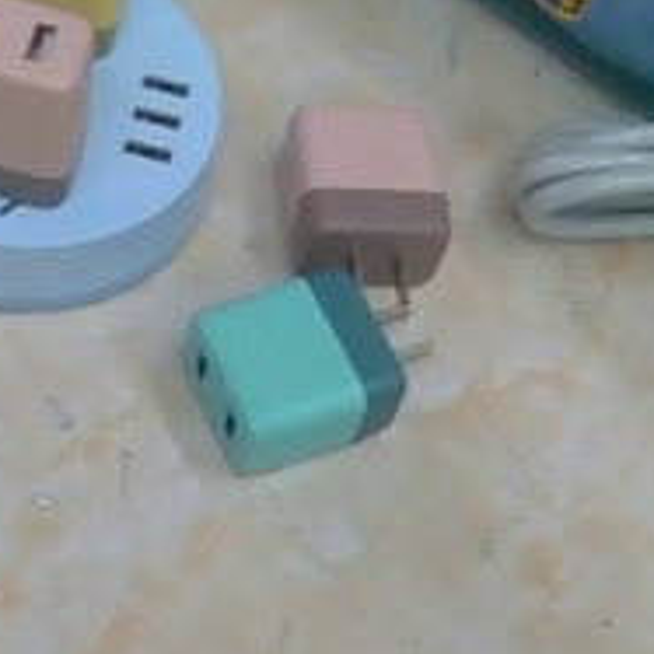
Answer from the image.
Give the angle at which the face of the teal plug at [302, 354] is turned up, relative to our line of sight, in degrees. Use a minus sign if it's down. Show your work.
Normal (right, down, forward): x=0.19, y=-0.52, z=-0.83
Result: 31
